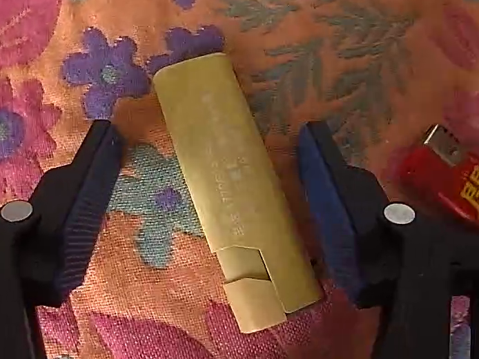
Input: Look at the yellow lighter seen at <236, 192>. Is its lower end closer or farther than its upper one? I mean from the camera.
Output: closer
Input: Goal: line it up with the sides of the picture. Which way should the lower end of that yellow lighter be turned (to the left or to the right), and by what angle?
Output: turn it 21 degrees to the left
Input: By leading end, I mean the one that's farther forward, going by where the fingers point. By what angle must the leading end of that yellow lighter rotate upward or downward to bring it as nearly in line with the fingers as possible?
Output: turn it 40 degrees downward
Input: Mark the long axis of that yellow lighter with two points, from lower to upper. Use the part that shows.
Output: <287, 321> and <187, 60>
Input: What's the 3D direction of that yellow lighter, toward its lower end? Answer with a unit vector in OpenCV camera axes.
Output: [0.35, 0.92, -0.19]
